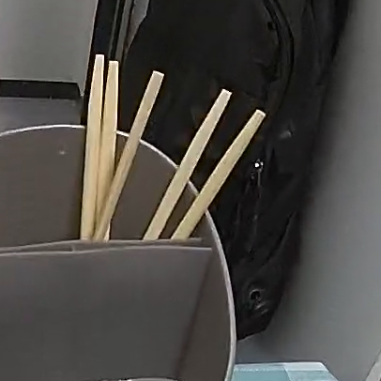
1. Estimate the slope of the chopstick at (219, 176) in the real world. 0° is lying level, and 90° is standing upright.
72 deg
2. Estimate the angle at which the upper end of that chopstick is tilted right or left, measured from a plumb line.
Right by 17 deg
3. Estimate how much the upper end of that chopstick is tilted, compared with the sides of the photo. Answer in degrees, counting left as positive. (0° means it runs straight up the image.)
-33
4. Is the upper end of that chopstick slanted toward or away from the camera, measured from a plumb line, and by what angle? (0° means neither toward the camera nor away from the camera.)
Away from the camera by 6 deg
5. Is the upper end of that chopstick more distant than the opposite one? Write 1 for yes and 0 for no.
0
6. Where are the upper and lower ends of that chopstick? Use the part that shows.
(261, 110) and (176, 242)
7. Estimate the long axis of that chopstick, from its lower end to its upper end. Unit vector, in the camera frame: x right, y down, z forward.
[0.51, -0.82, -0.26]
